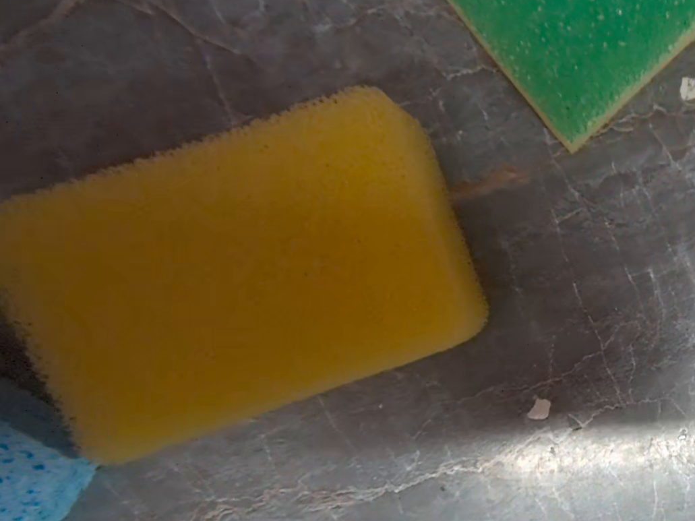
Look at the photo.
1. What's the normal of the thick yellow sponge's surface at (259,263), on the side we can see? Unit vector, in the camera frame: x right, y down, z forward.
(-0.45, 0.01, -0.89)
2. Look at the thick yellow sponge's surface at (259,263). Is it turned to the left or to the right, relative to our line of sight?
To the left.
